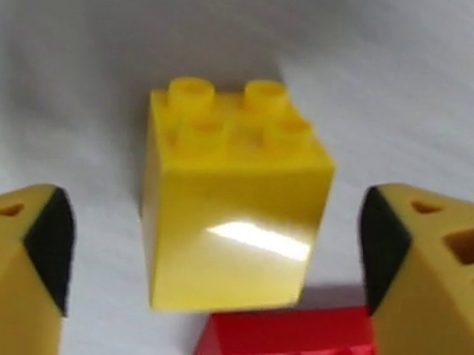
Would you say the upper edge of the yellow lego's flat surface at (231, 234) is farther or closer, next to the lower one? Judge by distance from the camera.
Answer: Closer
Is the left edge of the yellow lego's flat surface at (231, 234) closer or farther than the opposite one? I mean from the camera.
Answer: Closer
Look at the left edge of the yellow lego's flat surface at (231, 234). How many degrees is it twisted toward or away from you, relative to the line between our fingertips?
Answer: Toward by 7 deg
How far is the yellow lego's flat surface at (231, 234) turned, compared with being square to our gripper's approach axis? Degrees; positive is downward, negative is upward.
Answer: -17
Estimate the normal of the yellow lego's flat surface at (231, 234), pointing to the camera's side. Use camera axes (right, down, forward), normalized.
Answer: (0.19, 0.54, -0.82)
